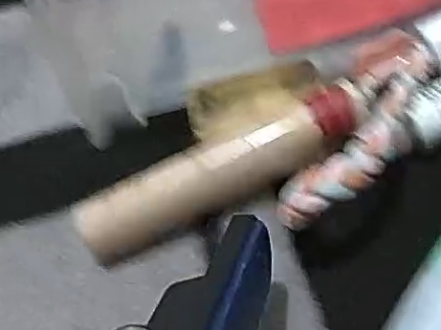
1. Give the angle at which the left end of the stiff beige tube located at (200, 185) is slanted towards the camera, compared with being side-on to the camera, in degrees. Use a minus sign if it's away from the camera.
-3
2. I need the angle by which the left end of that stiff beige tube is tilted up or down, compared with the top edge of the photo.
26° down
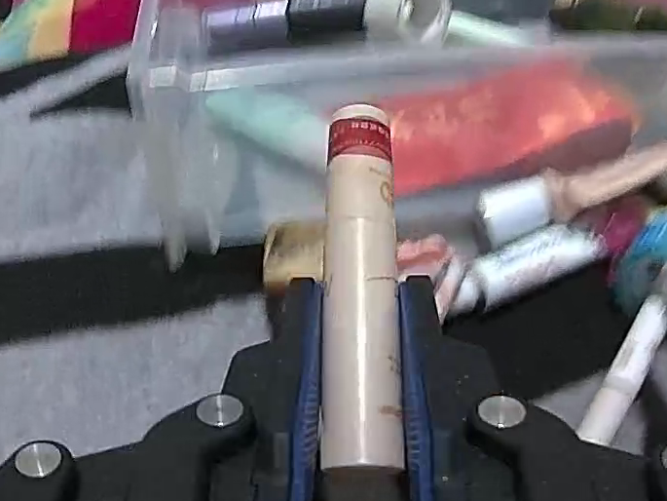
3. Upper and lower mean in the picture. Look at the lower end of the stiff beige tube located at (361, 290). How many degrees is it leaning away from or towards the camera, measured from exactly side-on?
35° towards
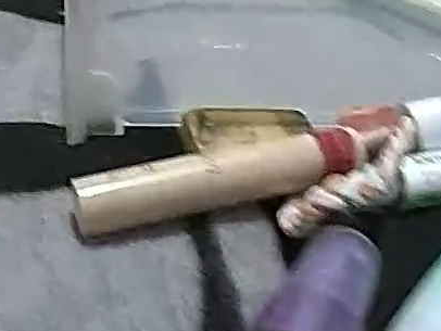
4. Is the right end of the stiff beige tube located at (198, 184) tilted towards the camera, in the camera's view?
no
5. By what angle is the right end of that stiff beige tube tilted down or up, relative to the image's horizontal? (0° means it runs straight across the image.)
12° up
